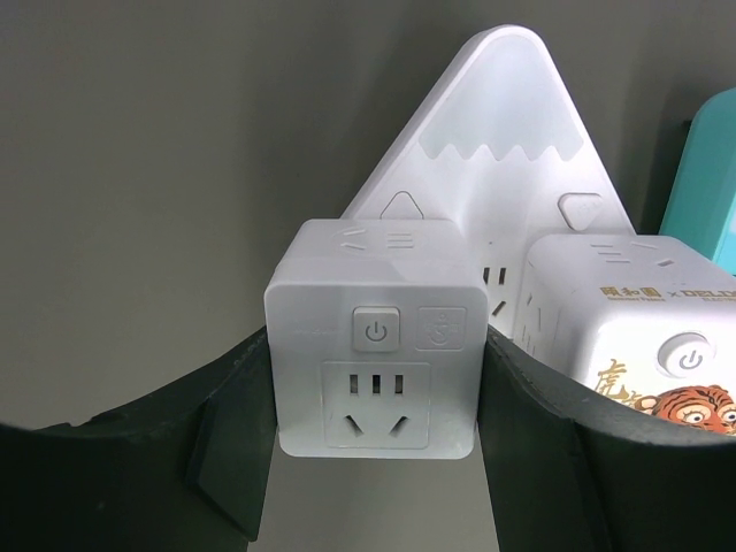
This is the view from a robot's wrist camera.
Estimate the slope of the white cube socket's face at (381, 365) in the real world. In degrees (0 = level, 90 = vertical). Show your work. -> Normal (right, down, forward): [-0.04, 0.38, -0.93]
Up: [-0.02, 0.21, -0.98]
Result: 10 degrees.
